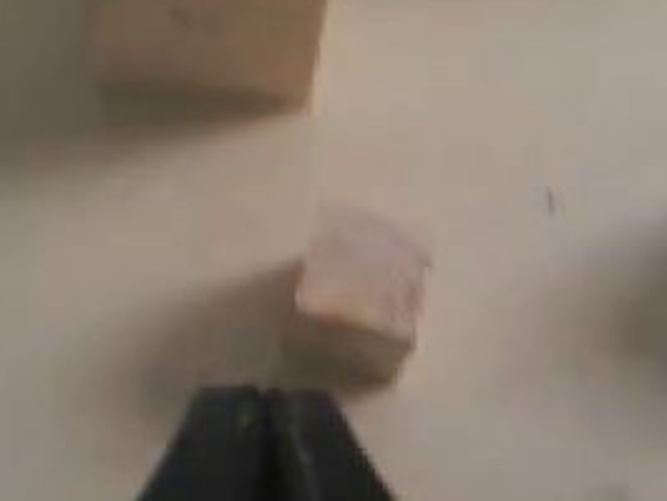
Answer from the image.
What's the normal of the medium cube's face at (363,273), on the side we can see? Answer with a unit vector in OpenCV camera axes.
[0.09, -0.46, -0.88]

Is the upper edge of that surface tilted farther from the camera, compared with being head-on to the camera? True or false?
True.

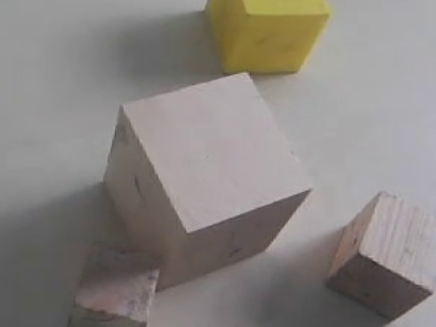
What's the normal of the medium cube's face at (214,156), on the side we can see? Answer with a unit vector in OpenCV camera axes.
[0.26, -0.50, -0.82]

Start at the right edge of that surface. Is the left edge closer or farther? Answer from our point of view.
Closer.

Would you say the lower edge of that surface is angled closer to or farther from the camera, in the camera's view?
Closer.

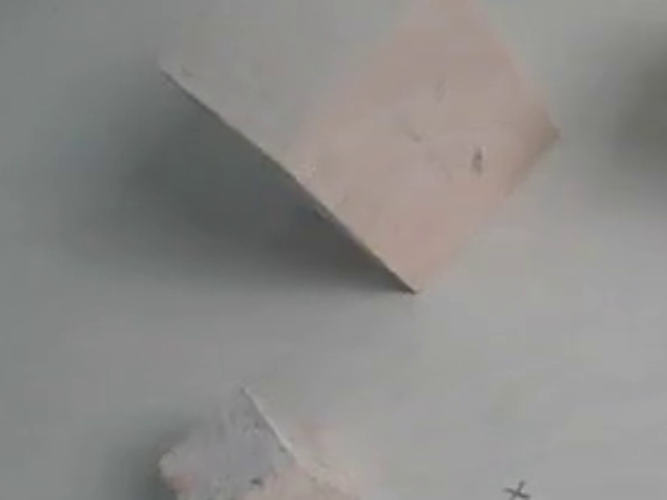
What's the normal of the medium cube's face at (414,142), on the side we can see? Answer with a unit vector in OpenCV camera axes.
[0.53, 0.47, -0.71]

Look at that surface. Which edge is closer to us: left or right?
Left.

